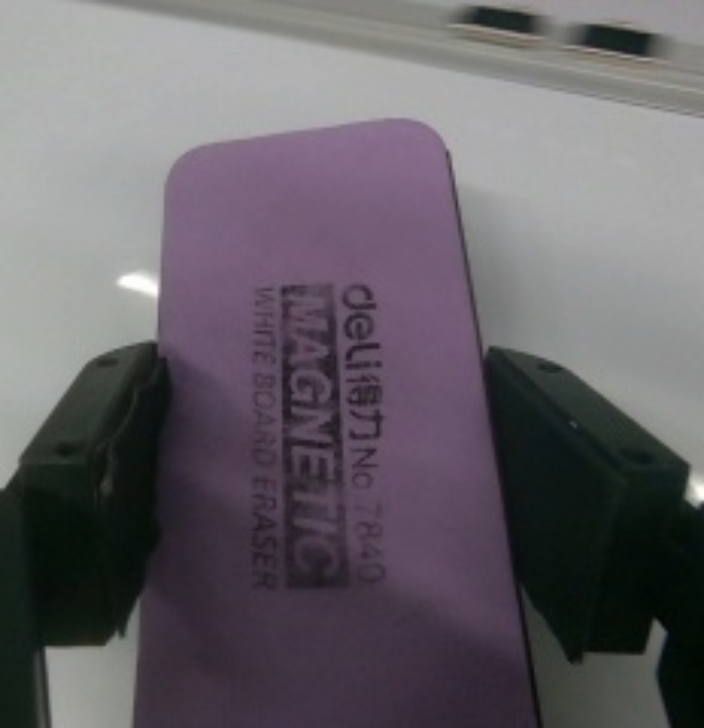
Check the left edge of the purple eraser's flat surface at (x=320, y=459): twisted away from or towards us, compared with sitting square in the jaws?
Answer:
away
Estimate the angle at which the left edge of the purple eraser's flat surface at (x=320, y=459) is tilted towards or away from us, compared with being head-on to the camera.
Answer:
4° away
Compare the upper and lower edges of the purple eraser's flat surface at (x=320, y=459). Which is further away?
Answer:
upper
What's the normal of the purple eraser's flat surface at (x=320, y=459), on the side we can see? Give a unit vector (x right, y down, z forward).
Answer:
(-0.03, -0.34, -0.94)
